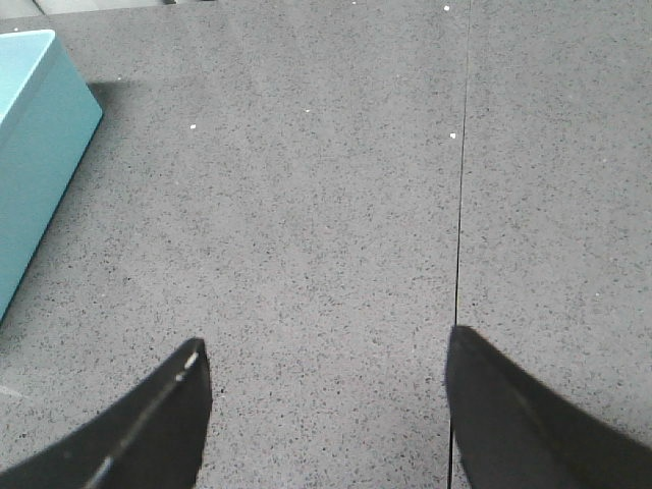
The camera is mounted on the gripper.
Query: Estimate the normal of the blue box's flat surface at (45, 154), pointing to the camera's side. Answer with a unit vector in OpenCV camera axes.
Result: [0.98, 0.06, -0.17]
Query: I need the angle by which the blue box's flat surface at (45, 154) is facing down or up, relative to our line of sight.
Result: 0°.
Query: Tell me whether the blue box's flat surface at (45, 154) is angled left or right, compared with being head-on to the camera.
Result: Right.
